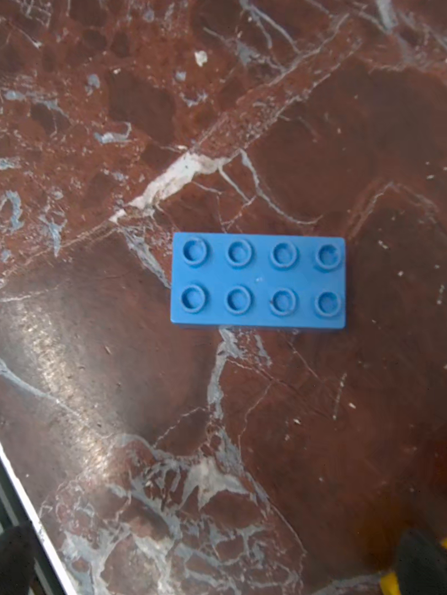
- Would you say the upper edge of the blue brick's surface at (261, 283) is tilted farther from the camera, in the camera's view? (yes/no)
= Yes
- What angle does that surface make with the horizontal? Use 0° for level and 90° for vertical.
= 1 degree
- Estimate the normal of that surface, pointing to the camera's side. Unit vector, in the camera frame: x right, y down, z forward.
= x=0.05, y=-0.18, z=-0.98
